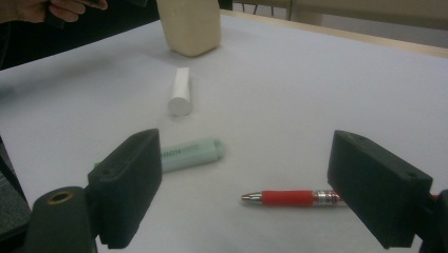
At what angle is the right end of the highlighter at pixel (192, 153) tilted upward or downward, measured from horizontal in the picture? Up by 13°
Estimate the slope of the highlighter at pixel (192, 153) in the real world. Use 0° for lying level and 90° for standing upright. 1°
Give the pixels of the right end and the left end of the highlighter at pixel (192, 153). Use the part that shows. (223, 146) and (161, 161)
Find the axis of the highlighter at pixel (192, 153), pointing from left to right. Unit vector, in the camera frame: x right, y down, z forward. (0.97, -0.22, 0.12)
